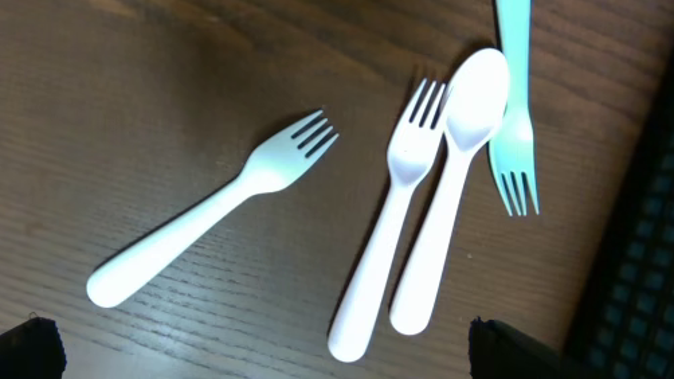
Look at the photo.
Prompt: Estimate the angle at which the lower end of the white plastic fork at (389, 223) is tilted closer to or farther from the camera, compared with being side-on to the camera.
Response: Farther by 4°.

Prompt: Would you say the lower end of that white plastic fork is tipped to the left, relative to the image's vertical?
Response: Yep.

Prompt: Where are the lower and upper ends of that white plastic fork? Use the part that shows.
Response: (343, 362) and (435, 82)

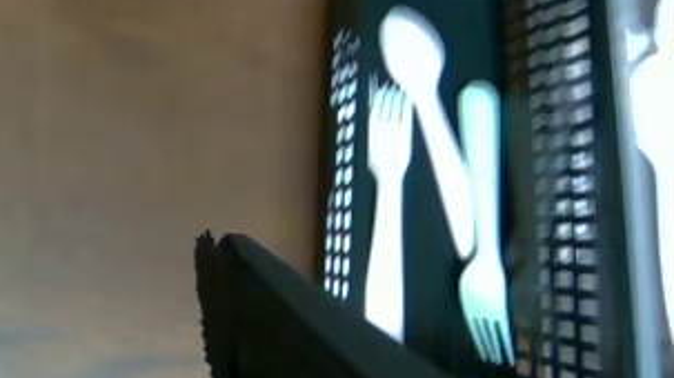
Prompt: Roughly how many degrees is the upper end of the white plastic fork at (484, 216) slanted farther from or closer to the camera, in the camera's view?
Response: Farther by 6°.

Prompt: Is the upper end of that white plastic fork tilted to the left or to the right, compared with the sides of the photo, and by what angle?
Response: Left by 1°.

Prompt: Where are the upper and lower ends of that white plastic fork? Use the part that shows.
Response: (481, 81) and (488, 363)

